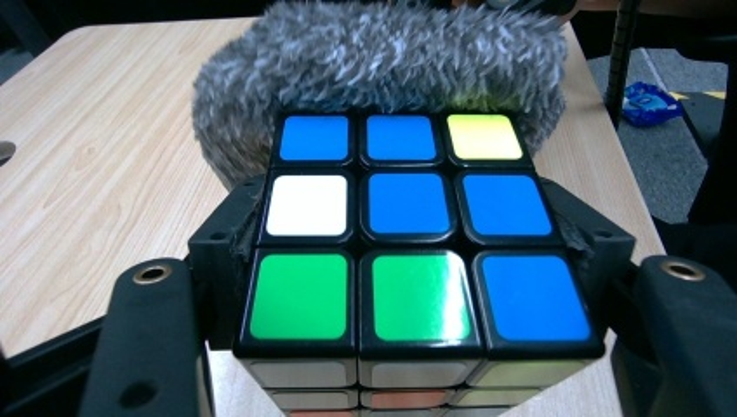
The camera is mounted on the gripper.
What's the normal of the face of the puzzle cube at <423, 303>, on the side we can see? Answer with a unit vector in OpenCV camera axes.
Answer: [0.00, -0.58, -0.82]
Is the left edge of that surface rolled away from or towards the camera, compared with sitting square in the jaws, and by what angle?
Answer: 0 deg
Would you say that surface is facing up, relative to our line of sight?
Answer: yes
